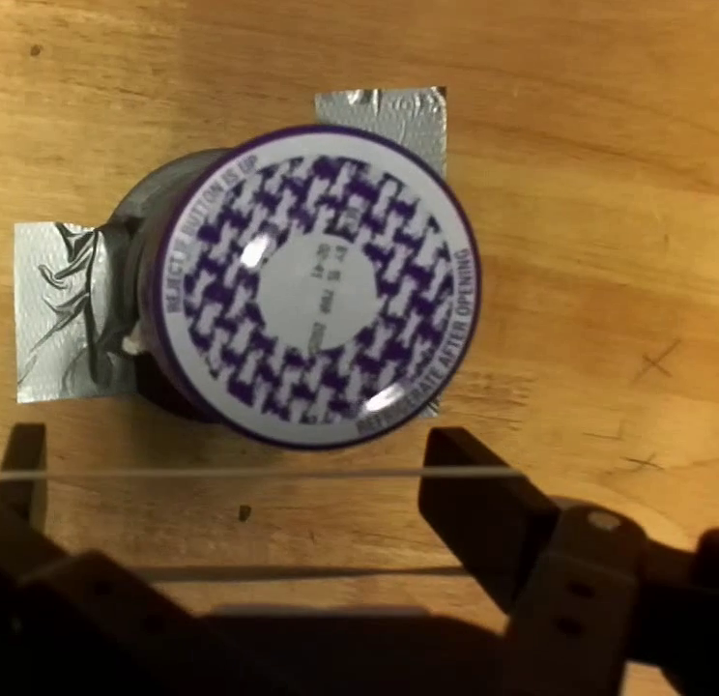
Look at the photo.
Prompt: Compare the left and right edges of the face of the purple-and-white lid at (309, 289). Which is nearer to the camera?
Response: the left edge

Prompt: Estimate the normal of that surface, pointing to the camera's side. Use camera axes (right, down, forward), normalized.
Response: x=0.24, y=0.11, z=-0.96

